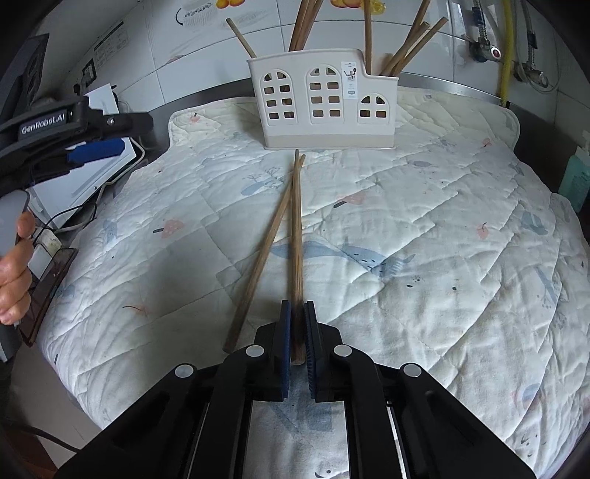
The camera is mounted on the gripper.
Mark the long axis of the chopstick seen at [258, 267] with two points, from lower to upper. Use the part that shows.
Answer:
[227, 353] and [292, 182]
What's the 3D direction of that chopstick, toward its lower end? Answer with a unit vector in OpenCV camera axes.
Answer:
x=-0.21, y=0.72, z=-0.66
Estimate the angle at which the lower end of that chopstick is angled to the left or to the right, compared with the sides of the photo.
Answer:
To the left by 21°
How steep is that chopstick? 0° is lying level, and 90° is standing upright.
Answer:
2°
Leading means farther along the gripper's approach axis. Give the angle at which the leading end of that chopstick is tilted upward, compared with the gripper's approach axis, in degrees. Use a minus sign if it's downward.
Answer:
36
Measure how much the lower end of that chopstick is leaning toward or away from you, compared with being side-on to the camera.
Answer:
Toward me by 38°
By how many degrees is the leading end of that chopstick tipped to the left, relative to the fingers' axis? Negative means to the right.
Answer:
-15
